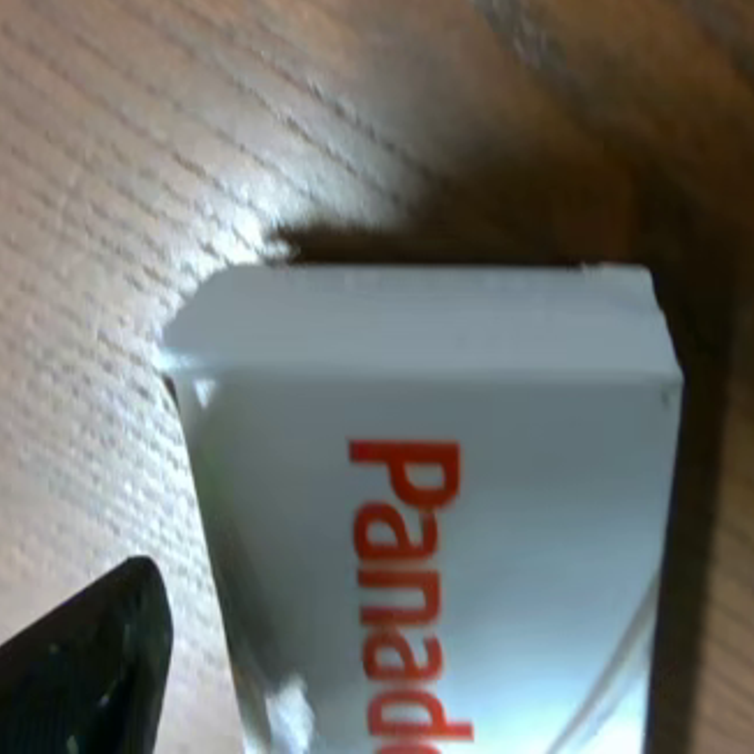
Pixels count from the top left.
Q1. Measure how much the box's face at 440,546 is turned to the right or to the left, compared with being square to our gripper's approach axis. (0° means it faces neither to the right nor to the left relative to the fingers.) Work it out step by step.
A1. Normal (right, down, forward): (-0.12, 0.43, -0.89)
Fingers: (0.09, -0.47, 0.88)
Result: To the left by 2 degrees.

